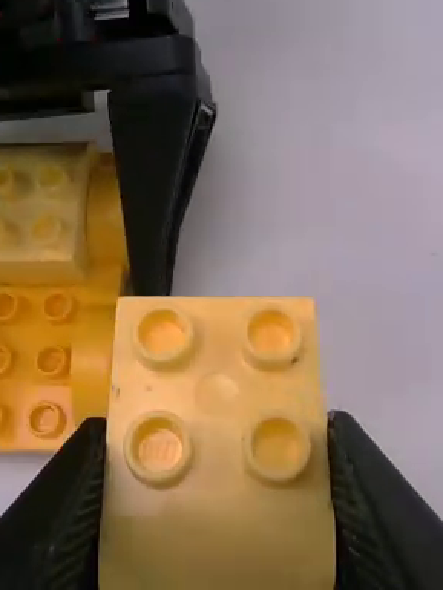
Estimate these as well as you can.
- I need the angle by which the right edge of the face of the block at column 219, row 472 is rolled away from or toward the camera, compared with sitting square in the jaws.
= Away from the camera by 2°.
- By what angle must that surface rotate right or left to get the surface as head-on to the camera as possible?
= Turn it left by 1°.
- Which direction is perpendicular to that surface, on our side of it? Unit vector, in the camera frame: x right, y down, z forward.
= (0.03, -0.29, -0.96)
